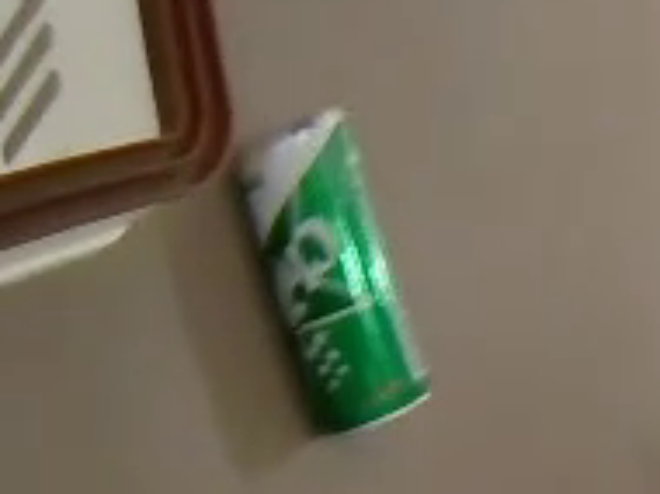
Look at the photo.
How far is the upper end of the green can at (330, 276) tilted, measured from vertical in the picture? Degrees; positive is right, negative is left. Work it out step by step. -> Ends: upper (285, 127); lower (381, 423)
Result: -18
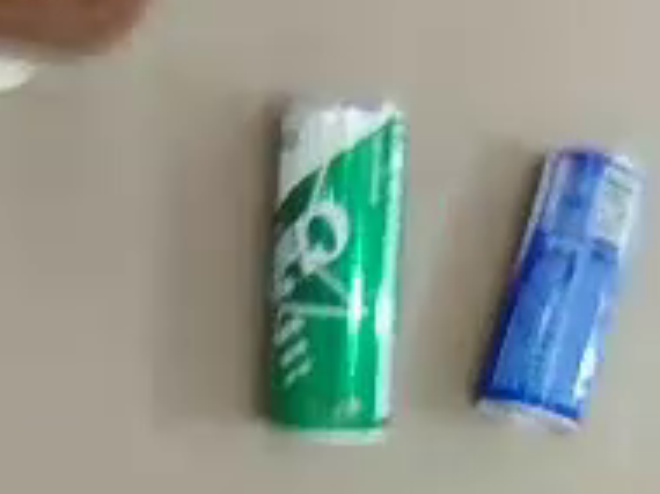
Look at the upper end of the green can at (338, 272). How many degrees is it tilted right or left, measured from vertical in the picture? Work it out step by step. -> Ends: upper (347, 104); lower (329, 439)
Result: Right by 3 deg.
